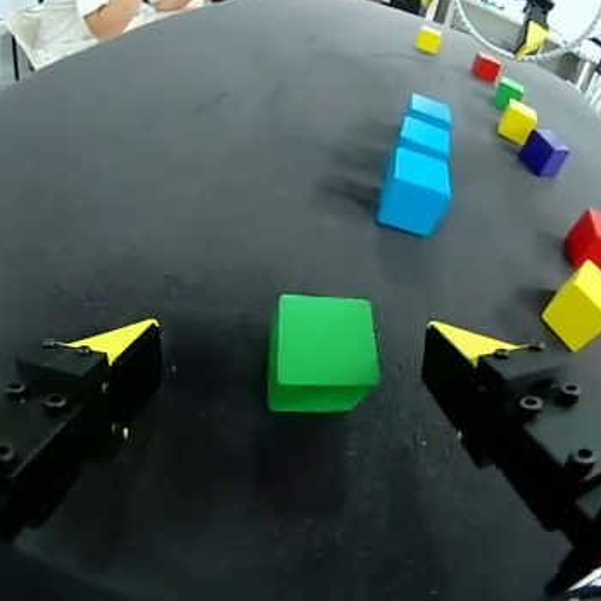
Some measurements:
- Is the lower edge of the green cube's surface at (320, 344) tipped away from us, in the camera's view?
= nope
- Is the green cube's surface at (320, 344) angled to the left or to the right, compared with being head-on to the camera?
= right
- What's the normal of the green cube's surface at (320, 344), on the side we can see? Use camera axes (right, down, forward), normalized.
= (0.17, -0.52, -0.84)
